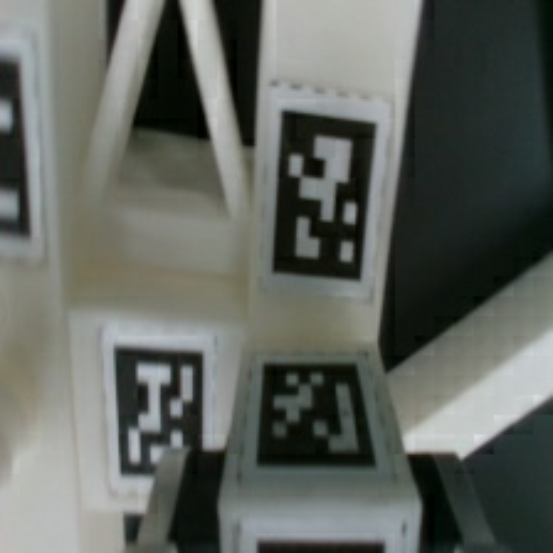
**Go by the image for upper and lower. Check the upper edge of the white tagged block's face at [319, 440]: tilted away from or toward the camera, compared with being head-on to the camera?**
Away

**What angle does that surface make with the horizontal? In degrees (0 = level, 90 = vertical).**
90°

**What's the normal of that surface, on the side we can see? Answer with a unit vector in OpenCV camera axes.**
x=0.00, y=-0.91, z=-0.41

